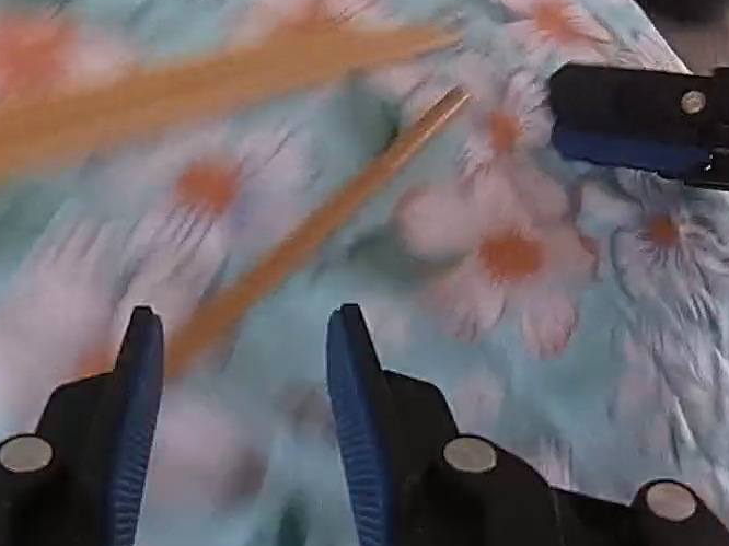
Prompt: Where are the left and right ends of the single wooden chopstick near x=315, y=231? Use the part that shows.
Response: x=159, y=367 and x=466, y=90

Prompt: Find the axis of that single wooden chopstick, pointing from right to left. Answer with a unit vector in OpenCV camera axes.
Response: (-0.56, 0.58, -0.59)

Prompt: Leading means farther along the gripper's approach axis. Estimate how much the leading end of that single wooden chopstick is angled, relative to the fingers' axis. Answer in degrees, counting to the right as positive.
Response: 46

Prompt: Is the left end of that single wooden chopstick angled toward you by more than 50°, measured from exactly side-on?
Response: no

